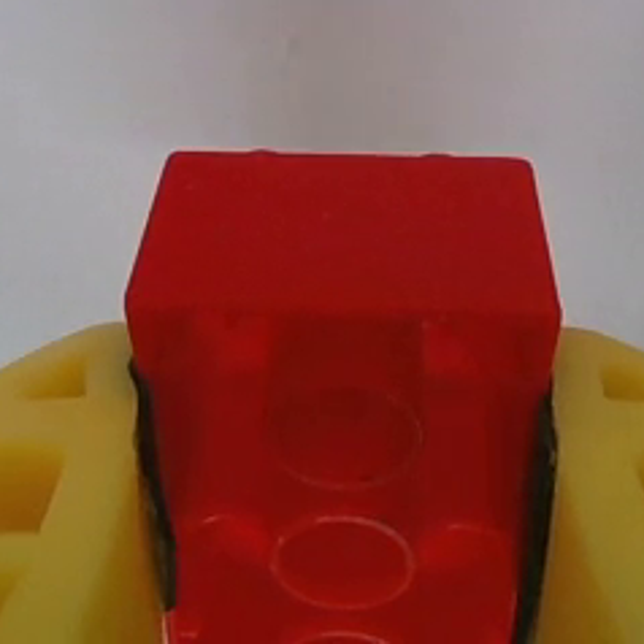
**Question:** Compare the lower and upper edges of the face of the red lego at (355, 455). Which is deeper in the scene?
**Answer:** The lower edge

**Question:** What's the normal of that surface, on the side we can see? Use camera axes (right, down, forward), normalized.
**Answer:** (-0.01, 0.53, -0.85)

